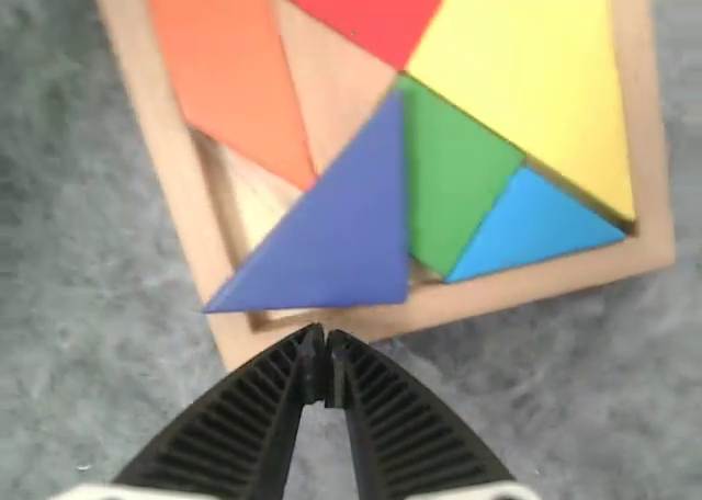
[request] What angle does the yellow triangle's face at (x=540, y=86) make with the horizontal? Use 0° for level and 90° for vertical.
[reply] 2 deg
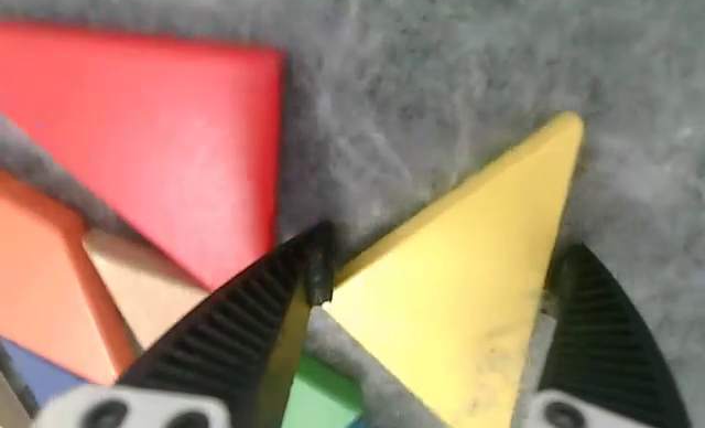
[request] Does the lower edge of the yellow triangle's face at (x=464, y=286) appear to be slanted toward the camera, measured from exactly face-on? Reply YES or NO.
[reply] NO
